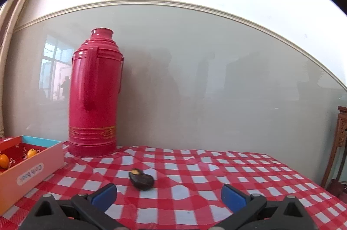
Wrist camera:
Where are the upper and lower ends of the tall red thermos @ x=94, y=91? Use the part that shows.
x=104, y=27 and x=93, y=157

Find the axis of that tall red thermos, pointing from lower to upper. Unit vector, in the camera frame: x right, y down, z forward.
x=0.12, y=-0.99, z=-0.10

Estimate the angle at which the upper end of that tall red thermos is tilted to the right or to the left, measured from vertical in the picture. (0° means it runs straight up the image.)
5° to the right.

